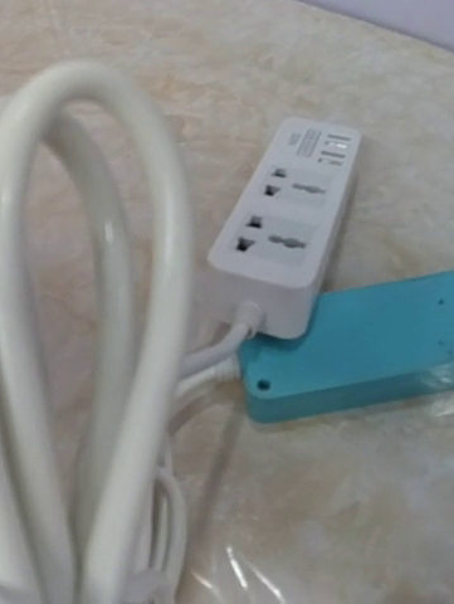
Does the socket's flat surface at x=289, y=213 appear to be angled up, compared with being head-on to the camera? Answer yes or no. yes
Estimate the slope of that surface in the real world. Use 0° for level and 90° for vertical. 15 deg
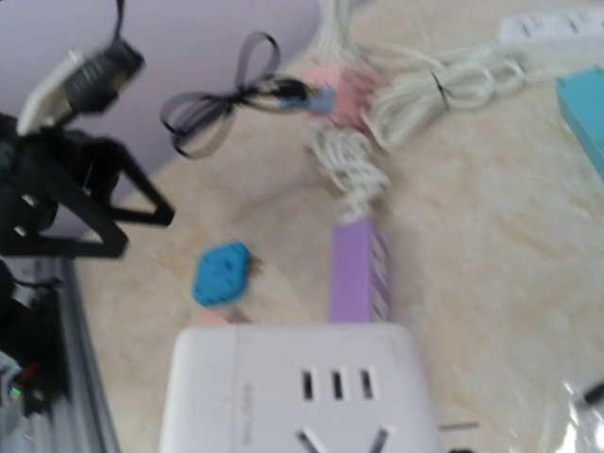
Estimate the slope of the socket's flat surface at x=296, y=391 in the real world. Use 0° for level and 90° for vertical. 33 deg
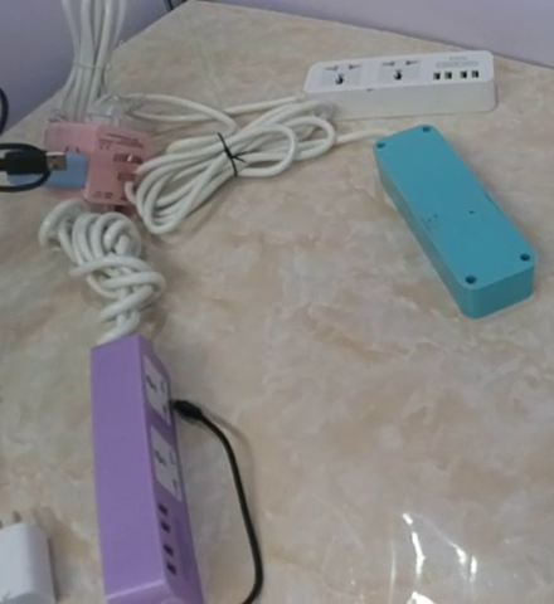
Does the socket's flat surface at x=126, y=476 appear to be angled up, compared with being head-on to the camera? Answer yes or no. yes
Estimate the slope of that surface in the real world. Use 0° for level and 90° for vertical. 1 deg
